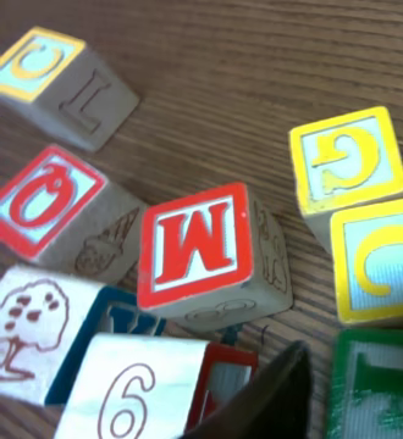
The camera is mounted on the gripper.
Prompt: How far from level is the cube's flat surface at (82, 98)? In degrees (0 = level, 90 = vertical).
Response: 90 degrees.

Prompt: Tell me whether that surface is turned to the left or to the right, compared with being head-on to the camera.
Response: To the right.

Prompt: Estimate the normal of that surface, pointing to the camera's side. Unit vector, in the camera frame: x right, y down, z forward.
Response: x=0.69, y=0.35, z=-0.63

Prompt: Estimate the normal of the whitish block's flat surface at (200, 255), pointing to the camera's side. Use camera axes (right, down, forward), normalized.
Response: x=-0.47, y=-0.41, z=-0.78

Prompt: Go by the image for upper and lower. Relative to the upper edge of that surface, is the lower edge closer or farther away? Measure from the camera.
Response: Closer.

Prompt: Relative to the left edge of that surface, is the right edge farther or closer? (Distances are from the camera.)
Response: Closer.

